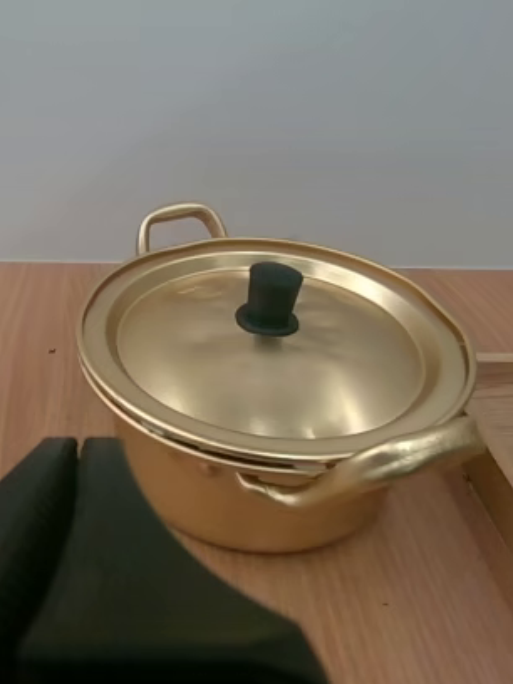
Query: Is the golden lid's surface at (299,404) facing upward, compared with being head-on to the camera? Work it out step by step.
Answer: Normal (right, down, forward): [0.10, -0.82, -0.56]
Result: Yes.
